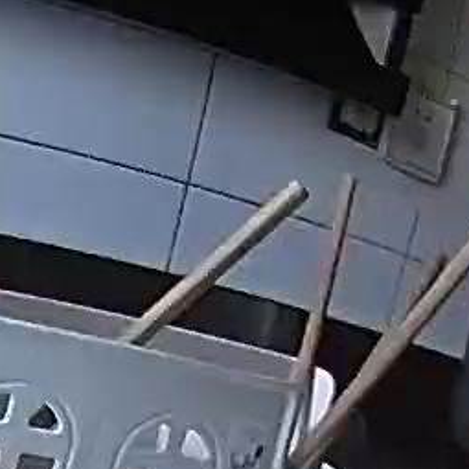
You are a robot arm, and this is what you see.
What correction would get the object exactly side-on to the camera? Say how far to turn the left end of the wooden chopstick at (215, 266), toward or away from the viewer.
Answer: turn it 6 deg toward the viewer
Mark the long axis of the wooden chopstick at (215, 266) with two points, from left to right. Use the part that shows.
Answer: (126, 345) and (303, 187)
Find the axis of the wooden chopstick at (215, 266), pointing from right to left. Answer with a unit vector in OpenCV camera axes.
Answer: x=-0.74, y=0.67, z=0.07
